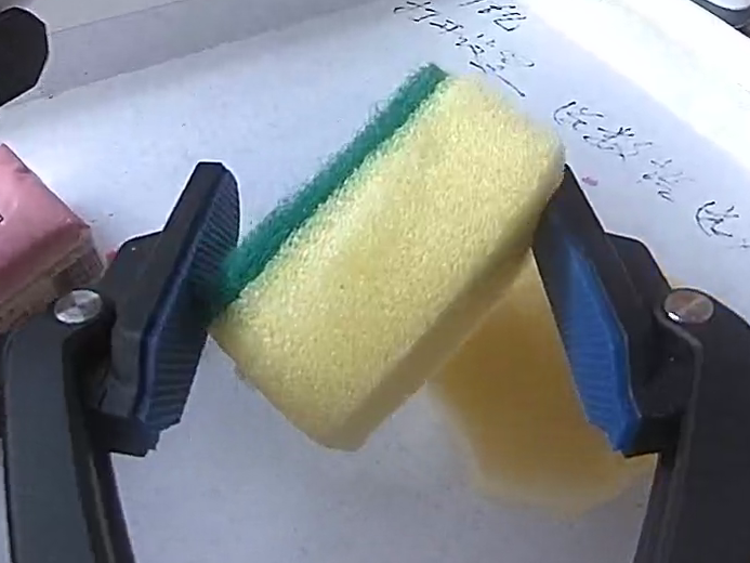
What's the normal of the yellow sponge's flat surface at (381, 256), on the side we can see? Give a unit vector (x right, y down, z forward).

x=-0.07, y=-0.15, z=-0.99

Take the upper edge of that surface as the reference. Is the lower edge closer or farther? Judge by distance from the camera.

closer

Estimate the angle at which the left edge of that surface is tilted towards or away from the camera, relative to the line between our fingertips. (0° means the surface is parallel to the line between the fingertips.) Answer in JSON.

{"direction": "away", "degrees": 4}

